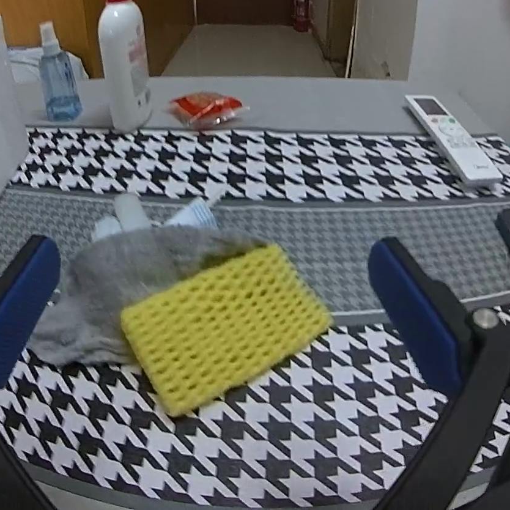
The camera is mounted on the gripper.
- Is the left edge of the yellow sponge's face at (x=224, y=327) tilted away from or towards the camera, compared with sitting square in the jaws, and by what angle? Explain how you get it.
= Normal (right, down, forward): (0.33, -0.41, -0.85)
Line between the fingertips: (0.99, -0.02, 0.11)
Result: 14 degrees towards
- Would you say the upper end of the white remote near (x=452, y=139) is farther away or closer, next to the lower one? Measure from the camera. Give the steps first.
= Ends: upper (x=411, y=91); lower (x=491, y=190)
Axis, lower to upper (right, down, forward): (-0.01, -0.75, 0.66)
Result: farther away
